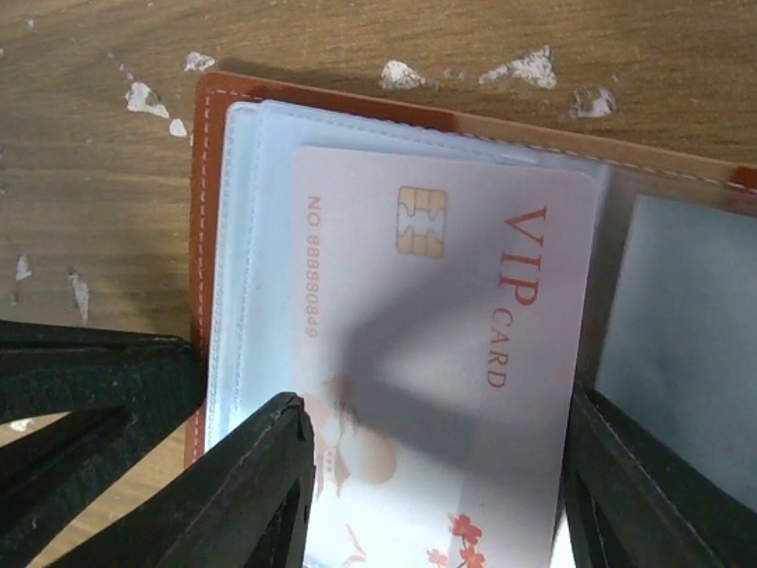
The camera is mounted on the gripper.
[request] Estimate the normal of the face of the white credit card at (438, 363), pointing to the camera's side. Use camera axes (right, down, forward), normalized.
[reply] (-0.46, 0.22, -0.86)
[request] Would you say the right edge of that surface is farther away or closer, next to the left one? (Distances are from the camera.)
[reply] closer
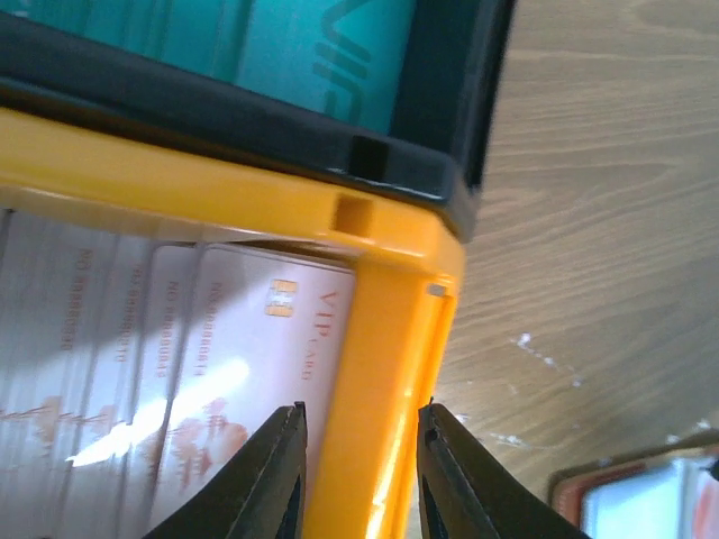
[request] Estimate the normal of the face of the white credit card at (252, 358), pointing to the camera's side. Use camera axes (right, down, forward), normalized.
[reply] (0.41, 0.10, -0.91)
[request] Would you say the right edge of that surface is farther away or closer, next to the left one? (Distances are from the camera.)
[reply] farther away
